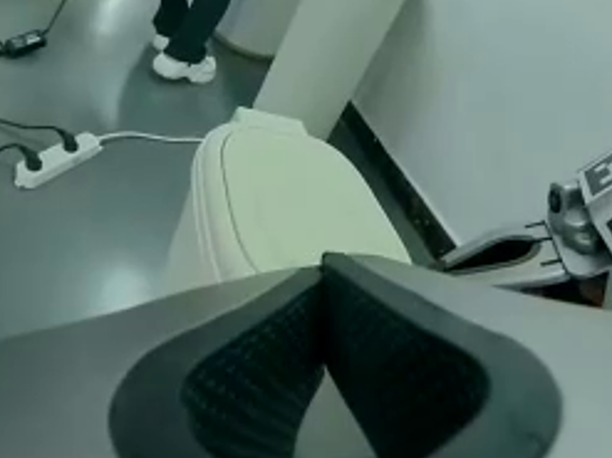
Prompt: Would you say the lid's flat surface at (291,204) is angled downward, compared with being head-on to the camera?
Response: no

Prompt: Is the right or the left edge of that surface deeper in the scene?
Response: right

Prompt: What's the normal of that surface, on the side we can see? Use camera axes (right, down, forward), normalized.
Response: x=0.42, y=-0.65, z=-0.63

